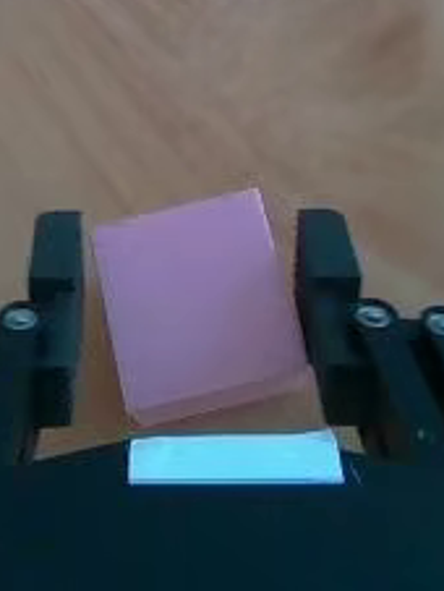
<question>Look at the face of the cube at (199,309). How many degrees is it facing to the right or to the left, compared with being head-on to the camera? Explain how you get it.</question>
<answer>Normal (right, down, forward): (-0.05, -0.16, -0.99)
Result: left by 4°</answer>
